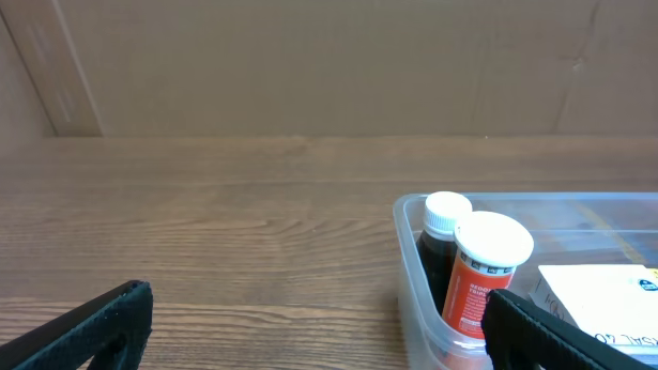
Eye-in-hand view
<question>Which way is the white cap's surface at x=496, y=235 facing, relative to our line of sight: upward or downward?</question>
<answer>upward</answer>
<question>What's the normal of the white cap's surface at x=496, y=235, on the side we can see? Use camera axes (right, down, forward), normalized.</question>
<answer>x=-0.09, y=-0.82, z=-0.57</answer>
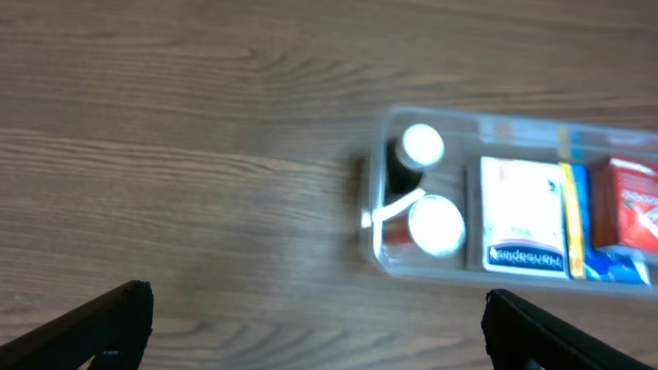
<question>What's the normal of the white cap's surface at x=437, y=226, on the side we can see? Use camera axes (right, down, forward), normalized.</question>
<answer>x=0.02, y=-0.17, z=-0.99</answer>
